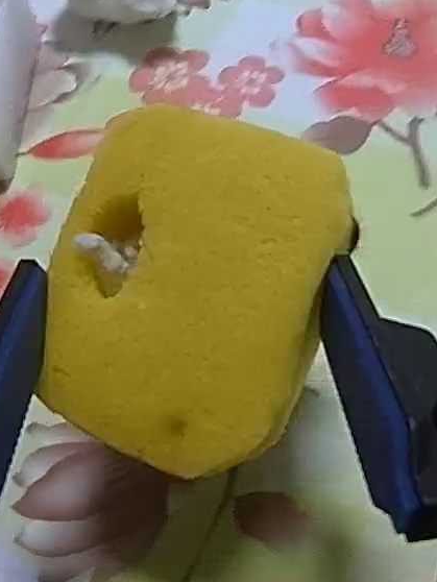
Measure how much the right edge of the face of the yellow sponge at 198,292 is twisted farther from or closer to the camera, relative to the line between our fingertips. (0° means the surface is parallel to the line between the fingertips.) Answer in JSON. {"direction": "closer", "degrees": 16}
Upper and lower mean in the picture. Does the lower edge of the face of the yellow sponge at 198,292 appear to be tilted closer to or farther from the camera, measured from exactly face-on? closer
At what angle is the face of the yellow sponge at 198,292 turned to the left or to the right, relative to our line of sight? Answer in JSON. {"direction": "left", "degrees": 15}
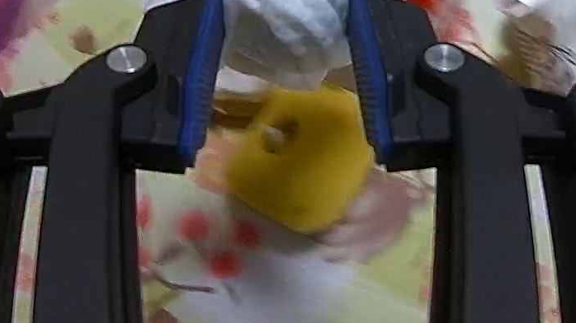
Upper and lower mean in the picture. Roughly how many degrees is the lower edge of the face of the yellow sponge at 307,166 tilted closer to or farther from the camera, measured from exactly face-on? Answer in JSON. {"direction": "closer", "degrees": 9}
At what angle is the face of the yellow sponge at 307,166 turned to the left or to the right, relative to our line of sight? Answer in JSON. {"direction": "left", "degrees": 4}
